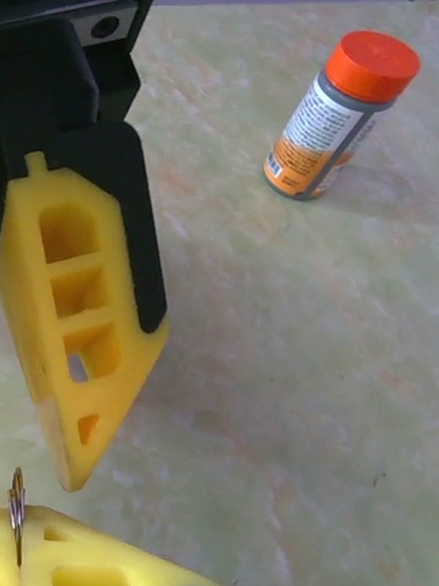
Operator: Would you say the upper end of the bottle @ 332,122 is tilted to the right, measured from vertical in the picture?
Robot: Yes.
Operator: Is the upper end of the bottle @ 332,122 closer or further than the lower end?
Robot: Closer.
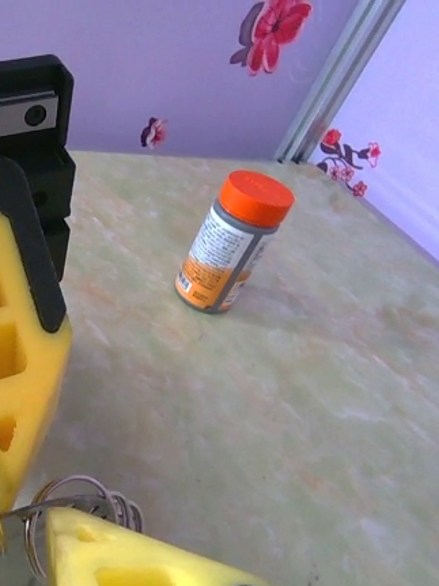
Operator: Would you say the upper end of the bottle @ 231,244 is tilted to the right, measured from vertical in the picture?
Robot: Yes.
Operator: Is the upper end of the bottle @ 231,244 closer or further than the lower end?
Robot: Closer.
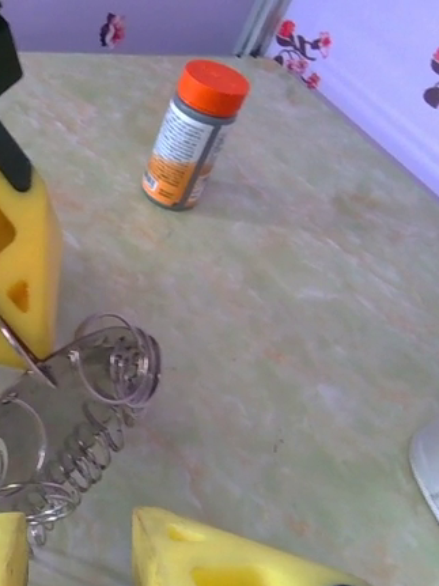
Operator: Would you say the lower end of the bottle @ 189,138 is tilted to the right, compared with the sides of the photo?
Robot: No.
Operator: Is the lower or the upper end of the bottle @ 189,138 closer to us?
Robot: Upper.
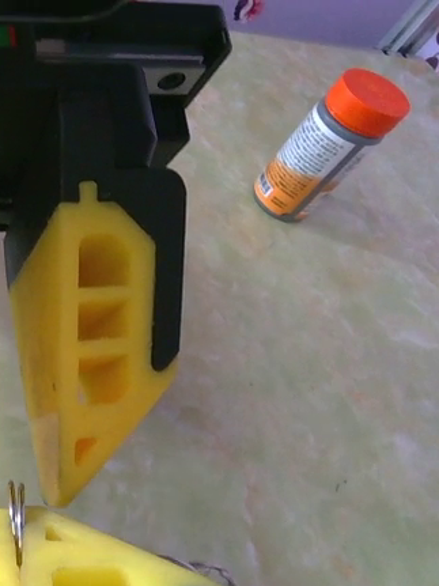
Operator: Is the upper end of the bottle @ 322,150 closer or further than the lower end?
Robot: Closer.
